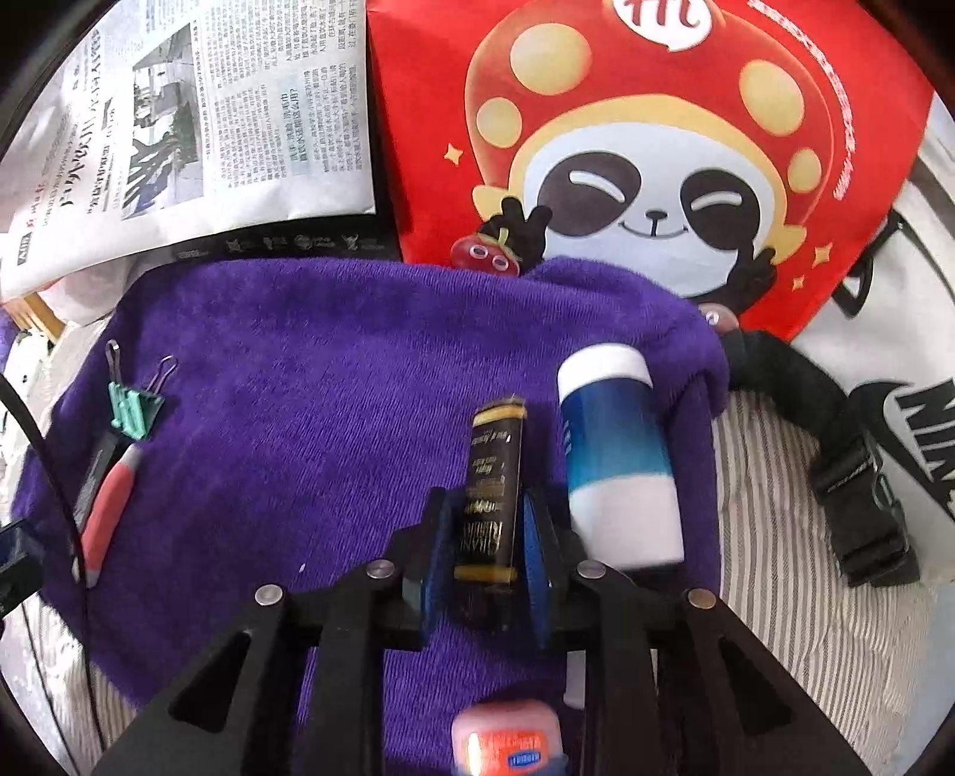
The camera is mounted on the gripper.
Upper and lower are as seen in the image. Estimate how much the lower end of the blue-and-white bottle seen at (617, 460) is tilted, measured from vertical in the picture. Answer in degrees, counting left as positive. -9
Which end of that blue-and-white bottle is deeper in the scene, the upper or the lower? Upper
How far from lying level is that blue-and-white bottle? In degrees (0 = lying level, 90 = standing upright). 2°
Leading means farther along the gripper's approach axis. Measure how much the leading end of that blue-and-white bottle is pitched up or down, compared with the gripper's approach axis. Up by 45°
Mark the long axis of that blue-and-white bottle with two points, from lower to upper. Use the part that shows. (631, 576) and (594, 344)
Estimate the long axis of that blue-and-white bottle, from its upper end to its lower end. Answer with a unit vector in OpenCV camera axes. (-0.01, 0.84, -0.55)
